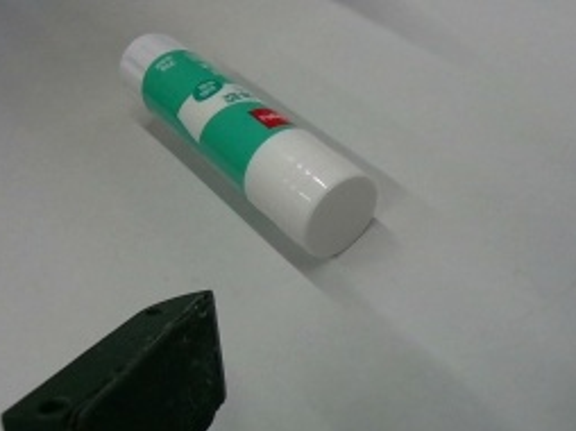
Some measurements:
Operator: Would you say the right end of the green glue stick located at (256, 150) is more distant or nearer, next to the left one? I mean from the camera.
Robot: Nearer
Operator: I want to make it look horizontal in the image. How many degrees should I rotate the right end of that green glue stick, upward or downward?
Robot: Turn it up by 40°
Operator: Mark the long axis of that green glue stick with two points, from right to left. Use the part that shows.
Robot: (359, 235) and (130, 45)
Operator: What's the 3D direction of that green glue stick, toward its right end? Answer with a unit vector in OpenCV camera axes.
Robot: x=0.60, y=0.54, z=-0.59
